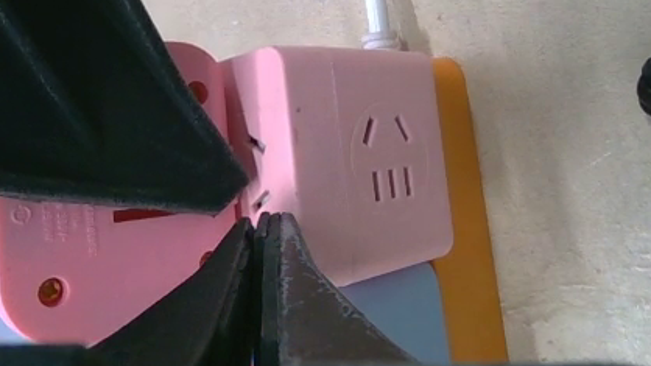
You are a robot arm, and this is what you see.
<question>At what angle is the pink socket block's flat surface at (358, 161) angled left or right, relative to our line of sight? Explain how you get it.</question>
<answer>Normal (right, down, forward): [0.66, 0.00, -0.75]
Result: Right by 44 degrees</answer>
